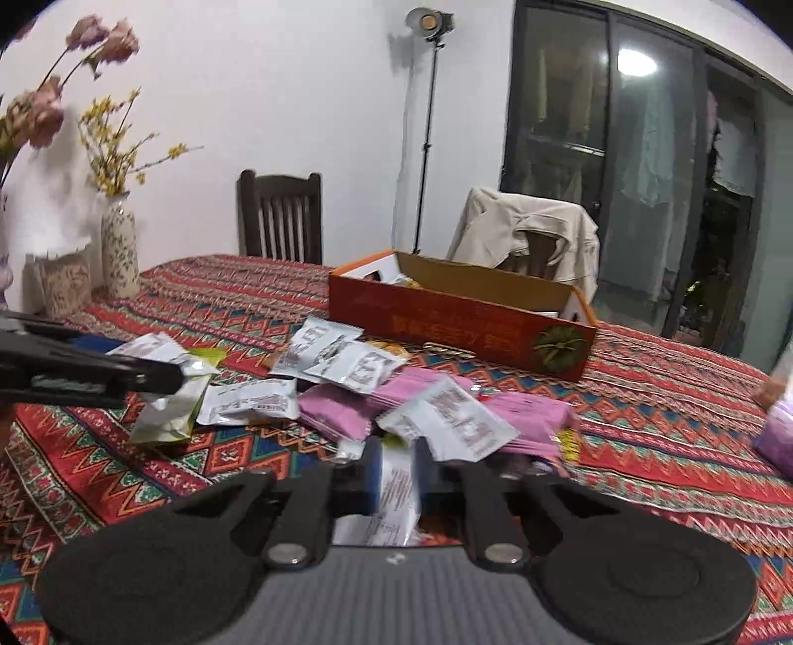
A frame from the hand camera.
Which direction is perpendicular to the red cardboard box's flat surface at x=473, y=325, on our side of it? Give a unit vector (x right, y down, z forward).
[-0.35, 0.35, -0.87]
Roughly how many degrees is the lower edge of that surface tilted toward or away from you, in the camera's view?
21° away
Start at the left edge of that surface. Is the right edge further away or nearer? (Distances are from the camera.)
nearer
